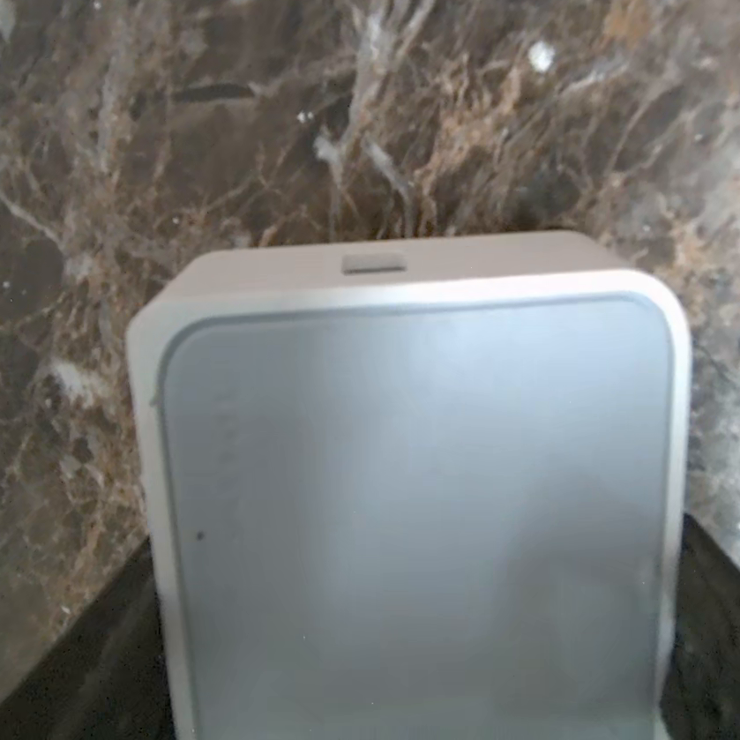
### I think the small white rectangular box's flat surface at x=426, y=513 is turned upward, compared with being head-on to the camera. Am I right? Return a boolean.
False

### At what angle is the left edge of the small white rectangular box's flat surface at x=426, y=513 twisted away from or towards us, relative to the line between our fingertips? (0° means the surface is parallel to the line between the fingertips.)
3 deg towards

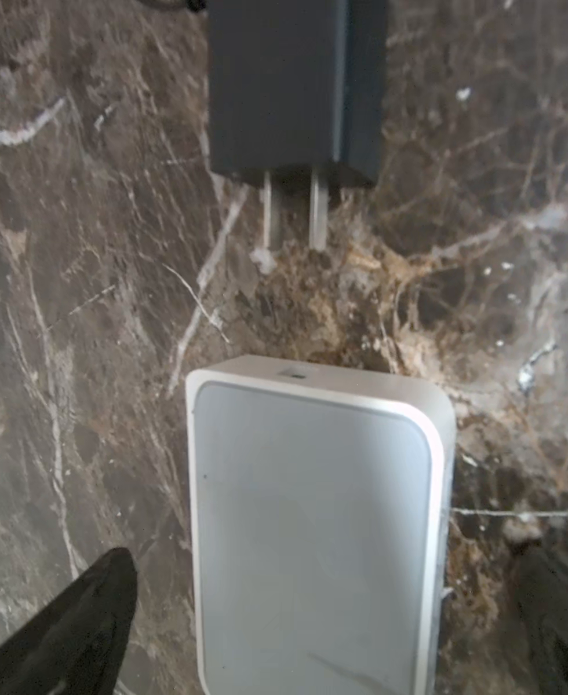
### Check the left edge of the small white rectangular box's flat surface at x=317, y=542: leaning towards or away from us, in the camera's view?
Away

